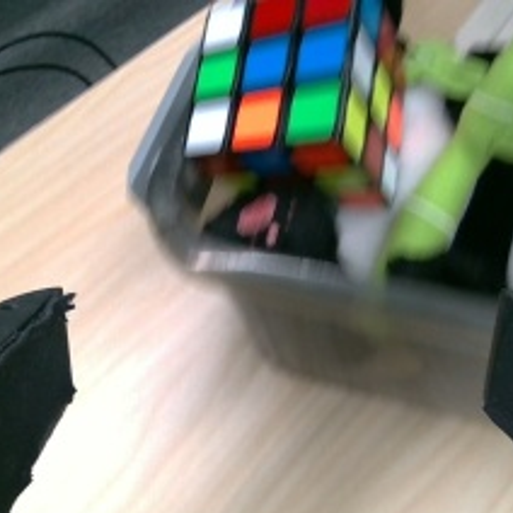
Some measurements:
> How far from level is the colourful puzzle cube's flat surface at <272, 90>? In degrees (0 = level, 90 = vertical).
23 deg.
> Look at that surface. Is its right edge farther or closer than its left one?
Closer.
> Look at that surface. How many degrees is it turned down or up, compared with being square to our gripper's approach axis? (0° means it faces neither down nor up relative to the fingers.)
33 deg up.
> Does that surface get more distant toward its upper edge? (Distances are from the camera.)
Yes.
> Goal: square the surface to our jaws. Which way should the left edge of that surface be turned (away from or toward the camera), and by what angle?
Turn it 27 deg toward the camera.
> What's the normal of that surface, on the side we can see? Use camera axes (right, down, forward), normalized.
(-0.41, -0.29, -0.87)
